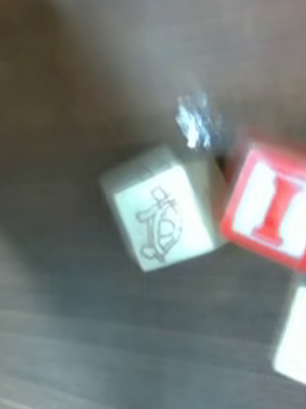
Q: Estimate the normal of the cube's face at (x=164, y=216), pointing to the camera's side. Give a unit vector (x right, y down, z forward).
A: x=-0.44, y=0.16, z=-0.88
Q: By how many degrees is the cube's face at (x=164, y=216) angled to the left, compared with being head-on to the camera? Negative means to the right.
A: 26
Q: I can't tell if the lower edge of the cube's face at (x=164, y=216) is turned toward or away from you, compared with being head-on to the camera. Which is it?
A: away
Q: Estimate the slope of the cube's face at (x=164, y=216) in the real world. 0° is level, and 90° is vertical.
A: 0°
